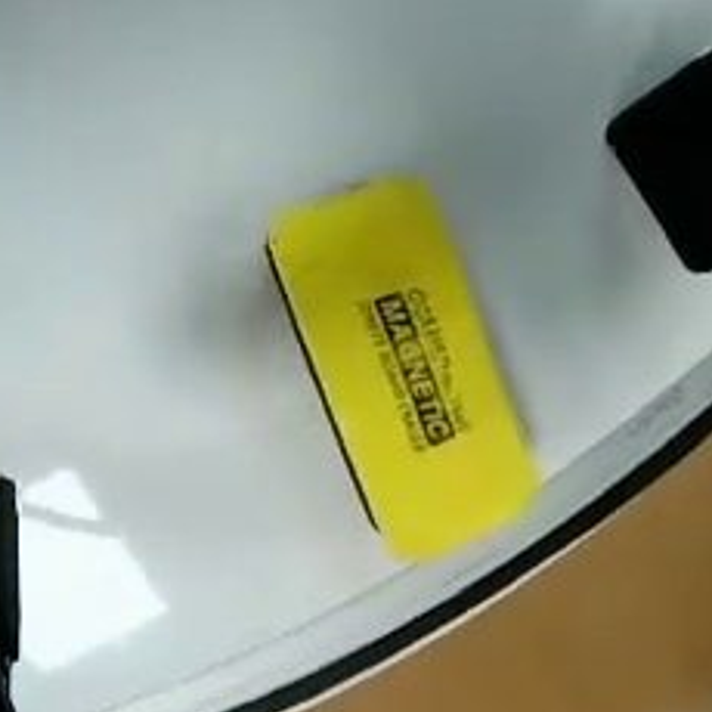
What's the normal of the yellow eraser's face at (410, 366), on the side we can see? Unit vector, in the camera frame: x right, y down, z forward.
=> (0.12, 0.03, -0.99)
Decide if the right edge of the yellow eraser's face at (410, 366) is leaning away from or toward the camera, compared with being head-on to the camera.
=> away from the camera
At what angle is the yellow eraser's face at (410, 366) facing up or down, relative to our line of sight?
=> 2° down
